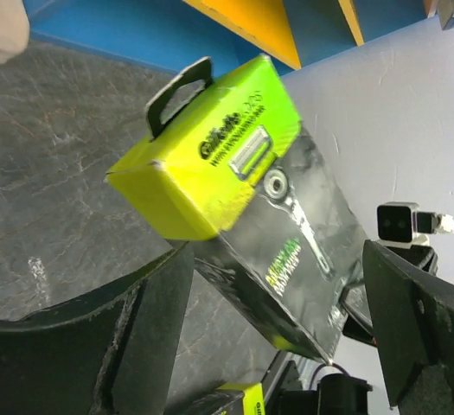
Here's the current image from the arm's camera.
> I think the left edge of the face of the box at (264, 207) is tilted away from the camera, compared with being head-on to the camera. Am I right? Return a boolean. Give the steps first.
Normal (right, down, forward): [0.61, 0.02, -0.79]
Result: false
